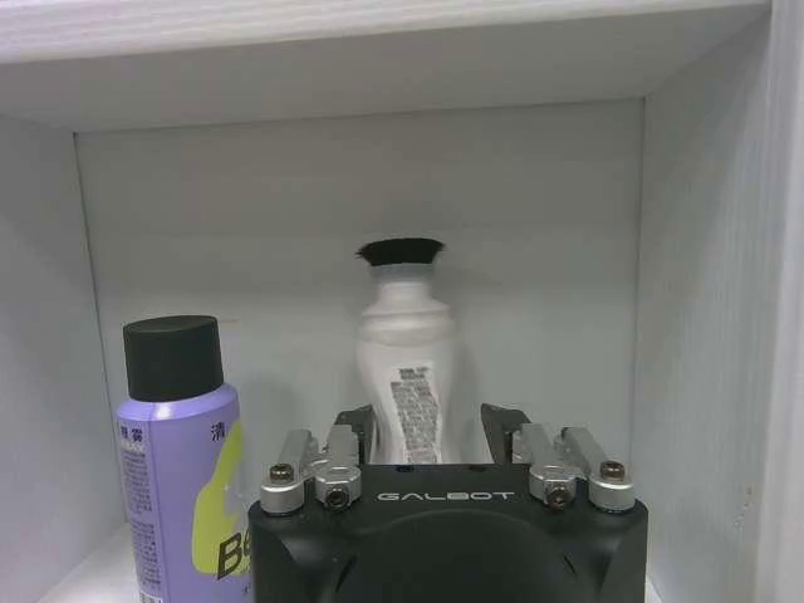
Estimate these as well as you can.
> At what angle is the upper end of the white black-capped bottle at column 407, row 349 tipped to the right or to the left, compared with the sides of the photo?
4 degrees to the left
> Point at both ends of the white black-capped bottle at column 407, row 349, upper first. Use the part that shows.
column 400, row 238 and column 415, row 463
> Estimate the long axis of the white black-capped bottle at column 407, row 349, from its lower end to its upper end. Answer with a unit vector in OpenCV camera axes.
x=-0.07, y=-0.99, z=0.11
